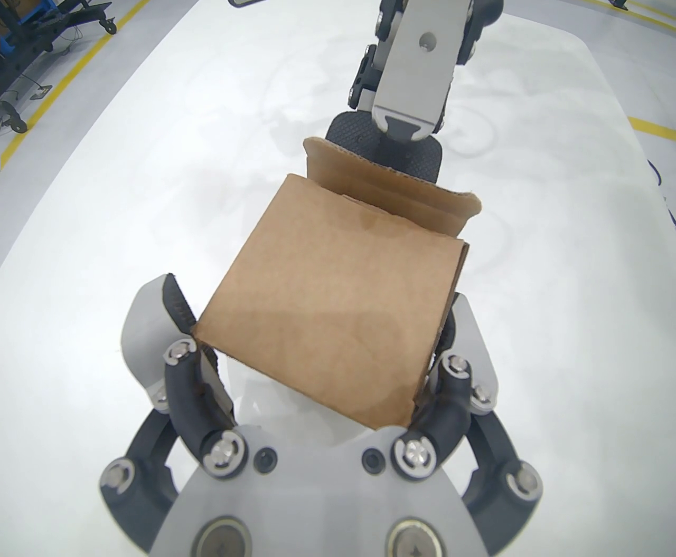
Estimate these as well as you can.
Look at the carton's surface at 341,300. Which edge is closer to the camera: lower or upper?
lower
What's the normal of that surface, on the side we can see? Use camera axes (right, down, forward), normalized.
(0.09, -0.41, -0.91)
